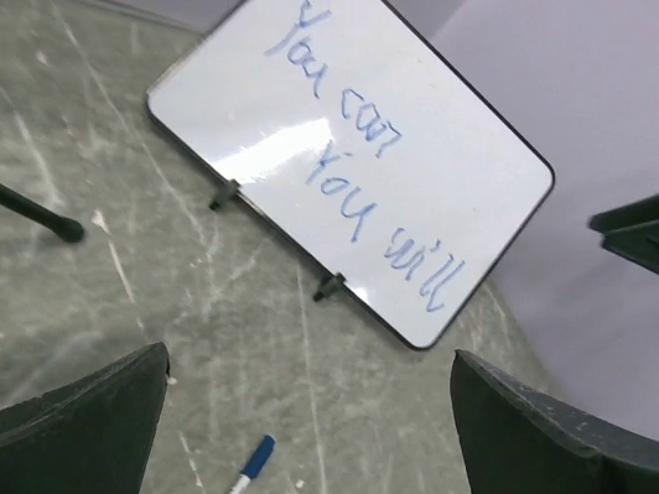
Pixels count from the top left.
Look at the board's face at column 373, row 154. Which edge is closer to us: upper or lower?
lower
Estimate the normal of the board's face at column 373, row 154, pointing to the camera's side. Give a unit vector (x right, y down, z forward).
[0.22, -0.16, -0.96]
